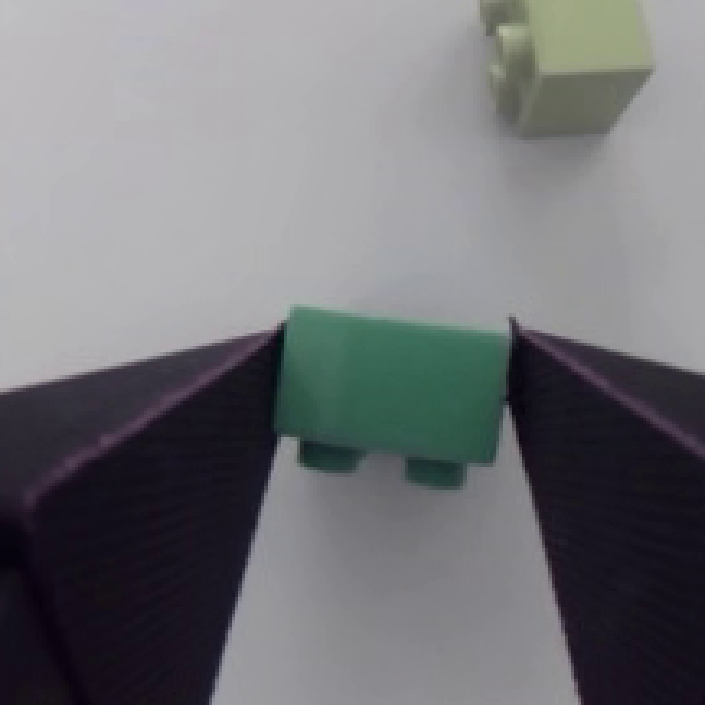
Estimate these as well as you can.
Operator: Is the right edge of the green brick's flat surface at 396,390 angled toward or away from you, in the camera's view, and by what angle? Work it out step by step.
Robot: Normal (right, down, forward): [-0.06, 0.02, -1.00]
Result: 0 degrees.
